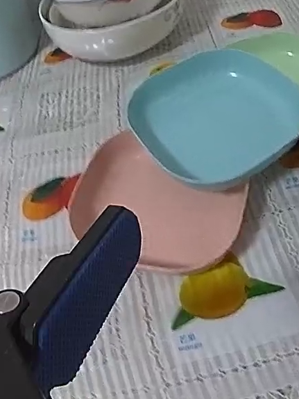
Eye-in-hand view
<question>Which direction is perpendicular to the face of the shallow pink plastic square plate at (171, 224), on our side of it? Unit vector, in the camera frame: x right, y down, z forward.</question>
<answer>[-0.26, -0.52, -0.81]</answer>
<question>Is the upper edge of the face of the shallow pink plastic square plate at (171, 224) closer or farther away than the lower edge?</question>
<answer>farther away</answer>
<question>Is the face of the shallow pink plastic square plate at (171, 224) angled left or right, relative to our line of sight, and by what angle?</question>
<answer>15 degrees left</answer>
